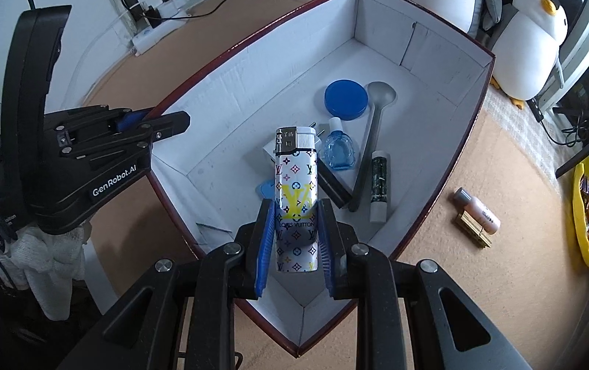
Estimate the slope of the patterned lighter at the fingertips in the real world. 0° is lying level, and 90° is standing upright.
10 degrees

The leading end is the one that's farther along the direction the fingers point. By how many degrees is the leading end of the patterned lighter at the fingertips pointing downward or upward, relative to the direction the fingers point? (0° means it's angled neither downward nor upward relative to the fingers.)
up by 60 degrees

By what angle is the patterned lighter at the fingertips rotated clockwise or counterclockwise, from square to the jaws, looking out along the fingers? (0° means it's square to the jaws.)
CCW by 1 degree

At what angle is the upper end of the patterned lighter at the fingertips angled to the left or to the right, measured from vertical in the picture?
left by 1 degree

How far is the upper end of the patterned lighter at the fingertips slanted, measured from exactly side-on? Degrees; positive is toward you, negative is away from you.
-2

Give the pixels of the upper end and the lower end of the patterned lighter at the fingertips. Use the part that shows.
column 295, row 126 and column 297, row 271

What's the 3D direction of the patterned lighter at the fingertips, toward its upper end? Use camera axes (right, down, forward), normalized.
[-0.01, -1.00, 0.09]

